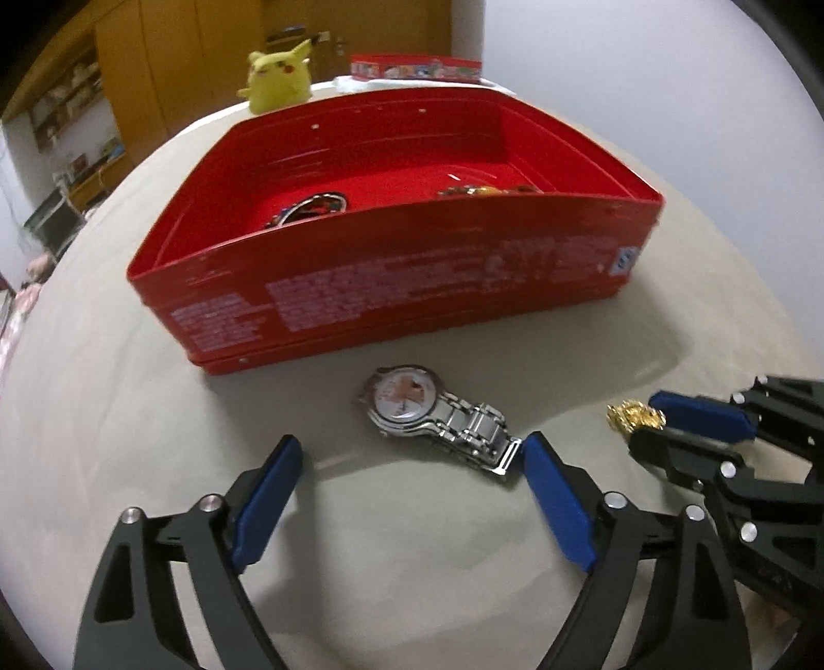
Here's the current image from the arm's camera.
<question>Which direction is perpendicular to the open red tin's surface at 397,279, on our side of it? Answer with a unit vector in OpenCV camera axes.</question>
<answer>[0.23, 0.77, -0.59]</answer>
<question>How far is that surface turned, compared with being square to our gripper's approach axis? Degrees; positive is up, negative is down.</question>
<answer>-40</answer>
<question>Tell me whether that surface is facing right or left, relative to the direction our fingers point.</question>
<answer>right</answer>
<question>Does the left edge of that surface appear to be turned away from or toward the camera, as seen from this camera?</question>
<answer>toward the camera</answer>
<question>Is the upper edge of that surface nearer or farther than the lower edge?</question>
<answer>nearer</answer>
